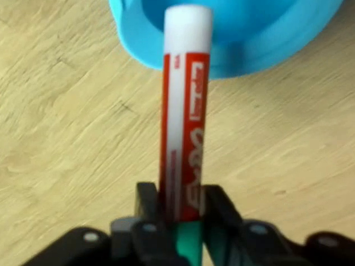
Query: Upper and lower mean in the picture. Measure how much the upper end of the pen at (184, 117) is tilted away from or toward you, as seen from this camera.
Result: 0°.
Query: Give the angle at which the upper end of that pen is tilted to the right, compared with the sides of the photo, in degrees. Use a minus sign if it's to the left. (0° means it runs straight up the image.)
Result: 2
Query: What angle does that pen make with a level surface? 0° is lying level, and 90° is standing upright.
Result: 42°.
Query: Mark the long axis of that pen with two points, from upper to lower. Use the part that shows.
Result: (188, 5) and (180, 222)
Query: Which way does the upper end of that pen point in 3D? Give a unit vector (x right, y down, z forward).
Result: x=0.03, y=-1.00, z=-0.04
